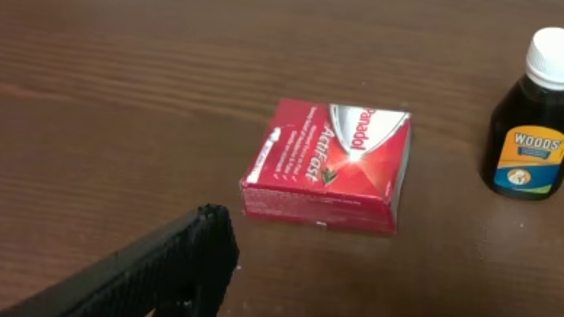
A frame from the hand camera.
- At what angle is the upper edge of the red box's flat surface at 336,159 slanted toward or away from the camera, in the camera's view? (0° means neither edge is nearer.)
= Away by 38°.
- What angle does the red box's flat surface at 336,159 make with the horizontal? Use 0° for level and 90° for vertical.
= 3°.
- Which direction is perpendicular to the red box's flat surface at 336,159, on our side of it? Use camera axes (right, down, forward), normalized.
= x=-0.16, y=-0.62, z=-0.77
